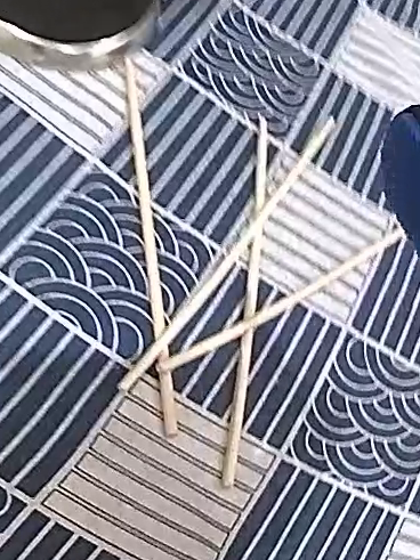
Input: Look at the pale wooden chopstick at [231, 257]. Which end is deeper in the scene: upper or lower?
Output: the upper end
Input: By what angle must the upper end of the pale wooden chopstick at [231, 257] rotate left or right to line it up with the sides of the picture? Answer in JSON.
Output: {"turn": "left", "degrees": 38}
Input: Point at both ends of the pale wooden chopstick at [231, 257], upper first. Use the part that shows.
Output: [332, 116] and [121, 388]
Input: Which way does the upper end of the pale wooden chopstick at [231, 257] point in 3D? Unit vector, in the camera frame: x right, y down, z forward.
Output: x=0.52, y=-0.69, z=0.49
